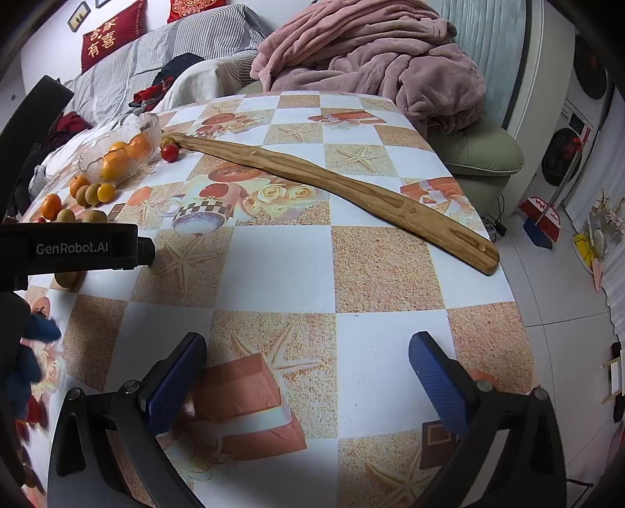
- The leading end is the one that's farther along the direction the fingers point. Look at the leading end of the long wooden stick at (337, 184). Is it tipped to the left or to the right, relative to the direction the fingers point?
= to the left
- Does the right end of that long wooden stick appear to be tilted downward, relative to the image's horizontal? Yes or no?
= yes
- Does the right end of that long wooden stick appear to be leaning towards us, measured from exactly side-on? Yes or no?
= yes
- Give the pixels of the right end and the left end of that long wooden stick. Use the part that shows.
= (499, 262) and (163, 139)
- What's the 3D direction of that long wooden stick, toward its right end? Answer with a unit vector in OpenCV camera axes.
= (0.84, 0.42, -0.34)
